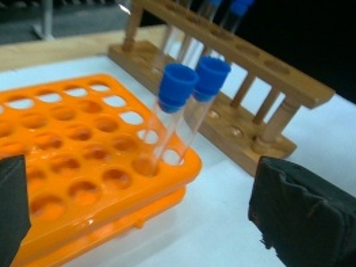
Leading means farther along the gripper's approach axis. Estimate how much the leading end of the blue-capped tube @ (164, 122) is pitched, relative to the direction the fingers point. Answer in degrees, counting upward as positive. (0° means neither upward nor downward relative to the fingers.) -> -55
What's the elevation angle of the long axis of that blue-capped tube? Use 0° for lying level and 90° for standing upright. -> 83 degrees
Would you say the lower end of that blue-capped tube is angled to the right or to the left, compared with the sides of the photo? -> left
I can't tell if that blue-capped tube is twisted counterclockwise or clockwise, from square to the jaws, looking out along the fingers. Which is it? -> CW
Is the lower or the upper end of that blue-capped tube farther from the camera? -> lower
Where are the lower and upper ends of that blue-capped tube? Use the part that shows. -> (144, 175) and (185, 65)
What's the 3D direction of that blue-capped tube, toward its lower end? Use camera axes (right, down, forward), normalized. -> (-0.29, 0.68, 0.68)
